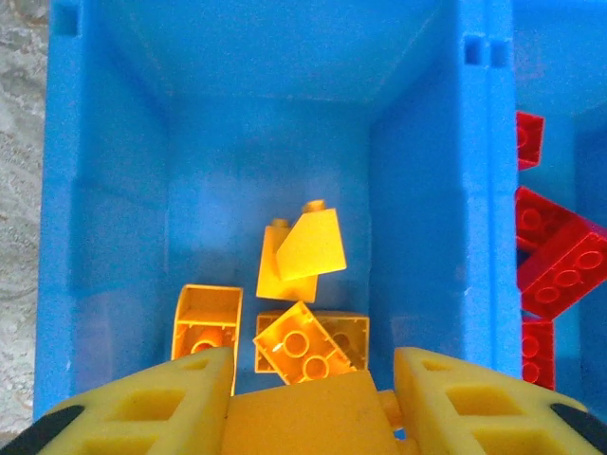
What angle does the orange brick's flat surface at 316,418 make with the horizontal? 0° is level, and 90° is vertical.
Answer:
70 degrees
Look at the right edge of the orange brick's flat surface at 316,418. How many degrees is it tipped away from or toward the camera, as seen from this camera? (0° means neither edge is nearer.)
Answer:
9 degrees toward the camera
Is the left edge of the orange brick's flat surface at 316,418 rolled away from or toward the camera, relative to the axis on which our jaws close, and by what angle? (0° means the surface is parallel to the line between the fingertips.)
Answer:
6 degrees away from the camera
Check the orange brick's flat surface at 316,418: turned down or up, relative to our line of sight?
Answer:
up
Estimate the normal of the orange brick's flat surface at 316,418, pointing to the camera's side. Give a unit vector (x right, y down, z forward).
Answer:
x=-0.12, y=-0.94, z=-0.31
